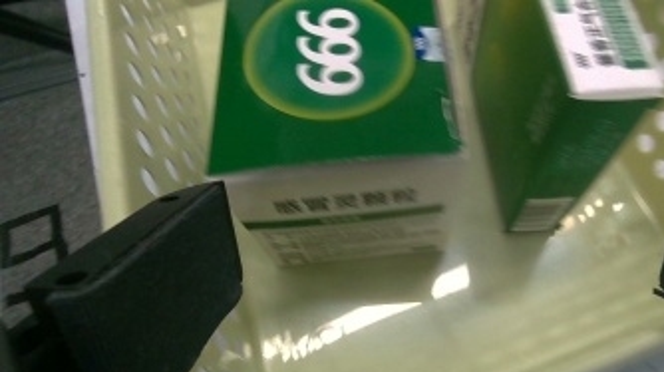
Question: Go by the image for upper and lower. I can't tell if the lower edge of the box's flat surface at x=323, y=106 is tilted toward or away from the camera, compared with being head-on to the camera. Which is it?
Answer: Toward the camera.

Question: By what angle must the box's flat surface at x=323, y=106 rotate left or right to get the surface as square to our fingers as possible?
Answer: Turn it 2° left.

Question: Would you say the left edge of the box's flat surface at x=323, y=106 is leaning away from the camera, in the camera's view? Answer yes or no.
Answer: Yes.

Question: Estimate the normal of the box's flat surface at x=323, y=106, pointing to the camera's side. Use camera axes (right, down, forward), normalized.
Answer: [-0.15, -0.48, -0.86]

